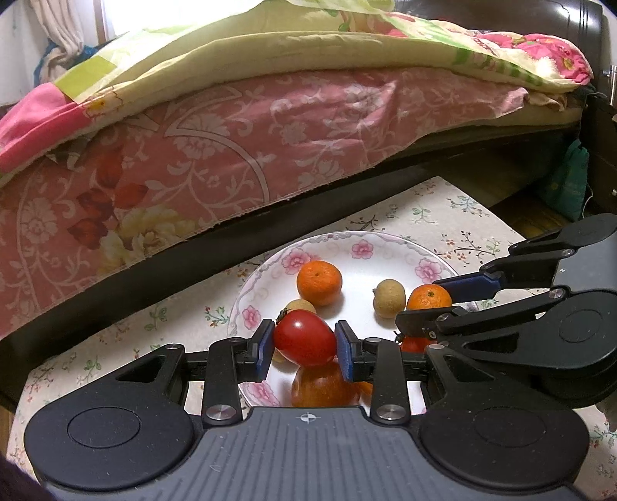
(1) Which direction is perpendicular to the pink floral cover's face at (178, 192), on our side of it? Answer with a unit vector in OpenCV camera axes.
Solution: x=0.43, y=0.28, z=-0.86
